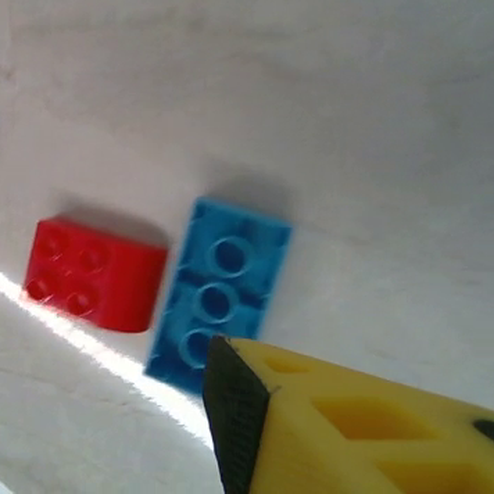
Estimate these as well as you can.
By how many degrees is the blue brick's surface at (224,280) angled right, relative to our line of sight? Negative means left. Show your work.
Normal (right, down, forward): x=-0.01, y=0.16, z=-0.99
Result: -3

